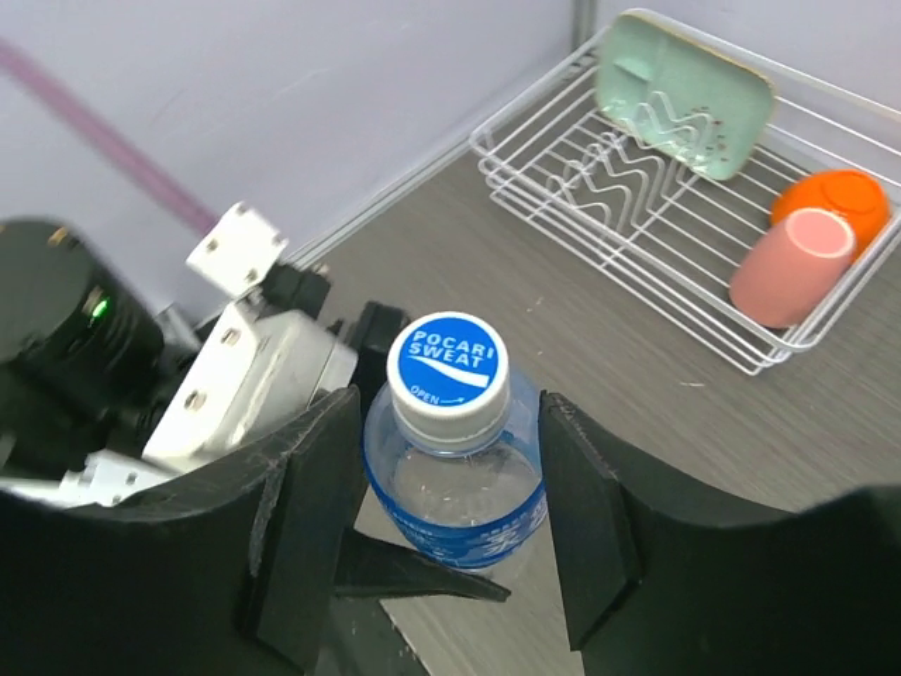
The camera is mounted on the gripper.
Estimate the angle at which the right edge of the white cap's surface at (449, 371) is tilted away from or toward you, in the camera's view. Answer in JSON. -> {"direction": "toward", "degrees": 5}
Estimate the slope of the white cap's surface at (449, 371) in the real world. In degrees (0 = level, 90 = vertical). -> 5°
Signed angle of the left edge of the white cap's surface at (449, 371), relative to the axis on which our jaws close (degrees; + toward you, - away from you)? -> -5
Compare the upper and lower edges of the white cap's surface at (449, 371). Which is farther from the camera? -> upper
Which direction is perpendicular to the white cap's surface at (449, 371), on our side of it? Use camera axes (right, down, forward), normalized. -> x=-0.08, y=-0.51, z=-0.86
